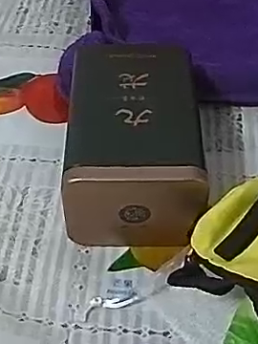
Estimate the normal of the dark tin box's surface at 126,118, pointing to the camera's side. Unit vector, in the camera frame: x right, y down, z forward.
x=-0.03, y=-0.64, z=-0.77
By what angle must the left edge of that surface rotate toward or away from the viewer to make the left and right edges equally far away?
turn it 2 degrees toward the viewer
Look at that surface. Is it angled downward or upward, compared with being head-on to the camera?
upward
